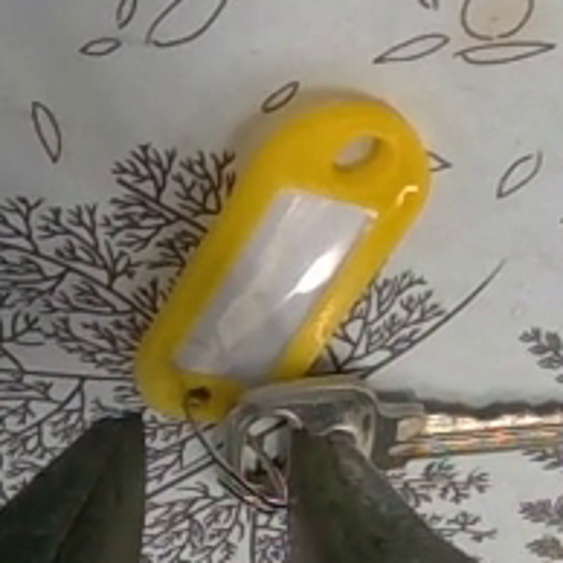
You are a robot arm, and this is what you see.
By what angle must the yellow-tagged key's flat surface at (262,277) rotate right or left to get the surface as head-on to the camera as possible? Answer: turn it left by 7 degrees
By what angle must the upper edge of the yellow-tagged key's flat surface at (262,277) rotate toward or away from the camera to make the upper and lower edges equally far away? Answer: turn it away from the camera by 41 degrees
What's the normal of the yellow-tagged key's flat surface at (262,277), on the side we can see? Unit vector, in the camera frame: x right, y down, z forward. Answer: (0.10, 0.65, -0.75)
